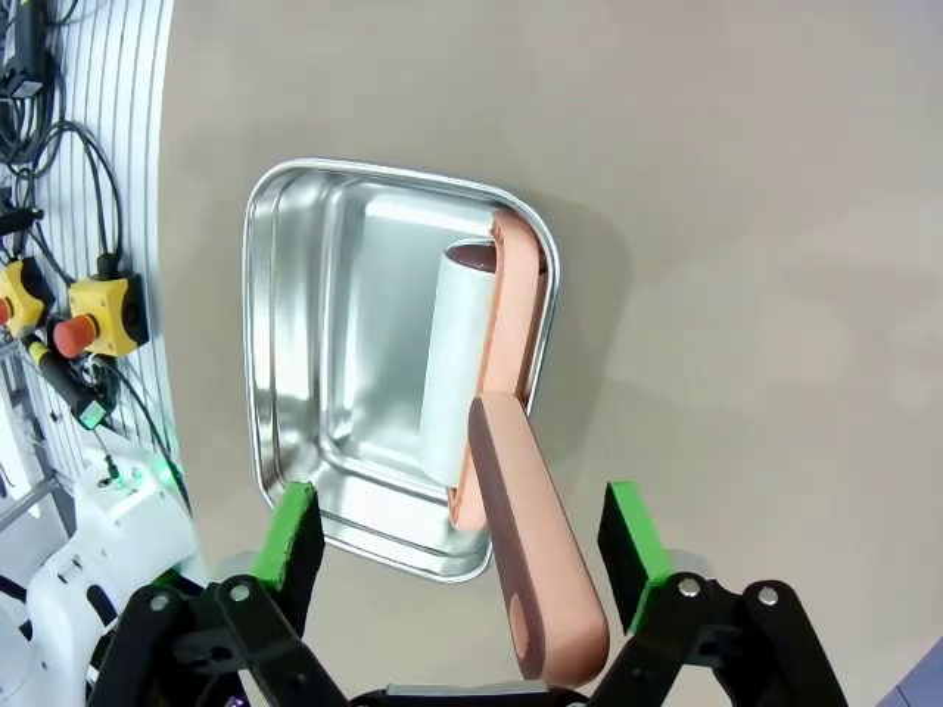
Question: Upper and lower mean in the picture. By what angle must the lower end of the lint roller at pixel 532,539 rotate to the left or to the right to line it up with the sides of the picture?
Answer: Turn it to the left by 18°.

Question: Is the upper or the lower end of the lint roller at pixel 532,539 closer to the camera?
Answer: The lower end.

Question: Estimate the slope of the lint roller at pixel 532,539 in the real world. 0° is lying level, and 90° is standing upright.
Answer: 65°.

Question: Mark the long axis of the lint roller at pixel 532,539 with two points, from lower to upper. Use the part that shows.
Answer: 578,686 and 485,393

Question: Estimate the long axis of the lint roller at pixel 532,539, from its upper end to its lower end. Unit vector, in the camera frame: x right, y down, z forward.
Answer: x=0.15, y=0.46, z=-0.87

